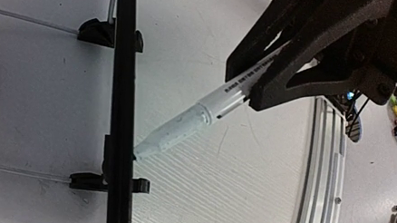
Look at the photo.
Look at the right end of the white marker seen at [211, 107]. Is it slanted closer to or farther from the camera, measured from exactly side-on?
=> farther
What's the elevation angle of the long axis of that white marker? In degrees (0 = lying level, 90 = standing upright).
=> 24°
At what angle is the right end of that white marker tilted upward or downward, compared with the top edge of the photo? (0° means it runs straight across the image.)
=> up by 36°
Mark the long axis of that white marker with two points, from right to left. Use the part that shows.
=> [283, 52] and [136, 159]
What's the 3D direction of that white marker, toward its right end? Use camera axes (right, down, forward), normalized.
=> x=0.78, y=-0.55, z=0.29
